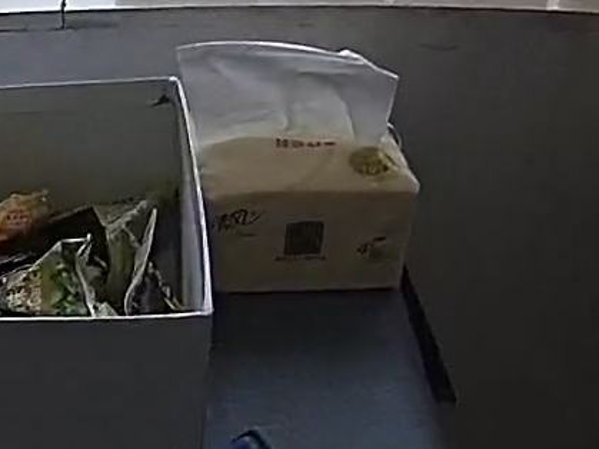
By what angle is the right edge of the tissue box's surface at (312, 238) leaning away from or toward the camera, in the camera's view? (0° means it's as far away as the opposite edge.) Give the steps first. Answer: Normal (right, down, forward): (0.17, 0.58, -0.80)
Result: 13° away
